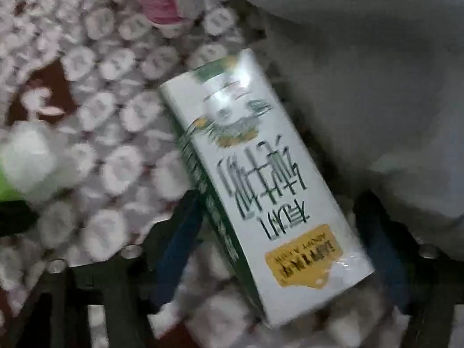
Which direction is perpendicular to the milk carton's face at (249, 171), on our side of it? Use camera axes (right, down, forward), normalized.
x=-0.17, y=-0.33, z=-0.93
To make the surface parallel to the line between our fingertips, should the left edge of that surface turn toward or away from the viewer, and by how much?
Turn it toward the viewer by 2°
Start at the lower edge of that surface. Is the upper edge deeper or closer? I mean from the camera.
Deeper
